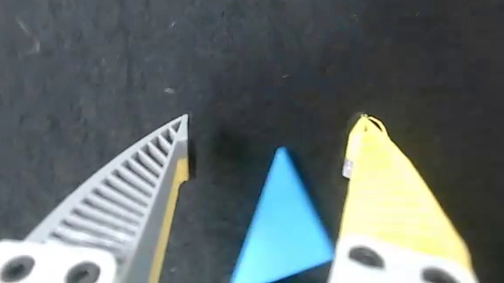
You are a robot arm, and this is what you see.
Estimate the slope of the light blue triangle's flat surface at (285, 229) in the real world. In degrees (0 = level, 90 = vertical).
8°
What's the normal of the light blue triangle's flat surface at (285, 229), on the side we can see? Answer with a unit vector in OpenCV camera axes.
[-0.16, 0.05, -0.99]
